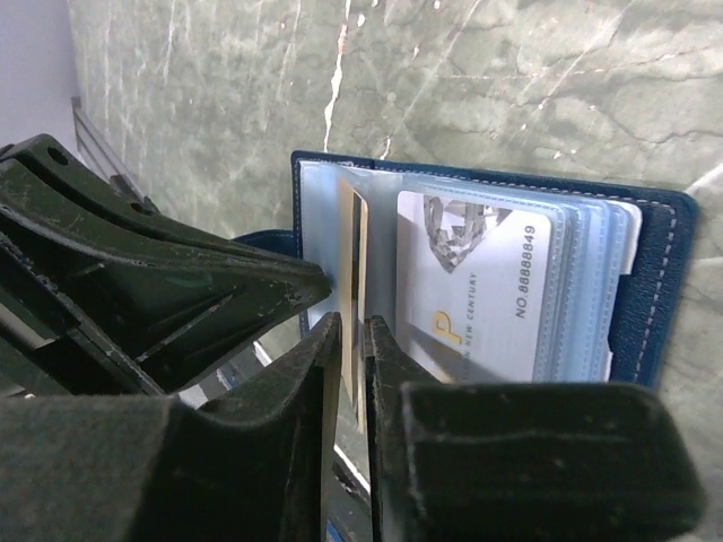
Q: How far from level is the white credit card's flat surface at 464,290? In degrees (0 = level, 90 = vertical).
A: 2°
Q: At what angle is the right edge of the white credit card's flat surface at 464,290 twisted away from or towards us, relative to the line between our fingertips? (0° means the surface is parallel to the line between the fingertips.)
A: Towards by 50°
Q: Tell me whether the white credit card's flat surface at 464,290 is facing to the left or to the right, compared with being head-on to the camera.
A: Left
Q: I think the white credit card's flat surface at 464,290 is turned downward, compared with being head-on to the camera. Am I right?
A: Yes
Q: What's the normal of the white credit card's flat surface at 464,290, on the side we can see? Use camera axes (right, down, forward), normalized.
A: (-0.78, 0.21, -0.59)
